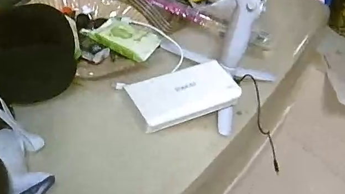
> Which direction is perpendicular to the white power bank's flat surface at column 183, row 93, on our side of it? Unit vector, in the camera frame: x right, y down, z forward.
x=0.17, y=-0.70, z=-0.69
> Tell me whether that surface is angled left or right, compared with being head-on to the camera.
Right.
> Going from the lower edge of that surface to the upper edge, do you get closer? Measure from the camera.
No.
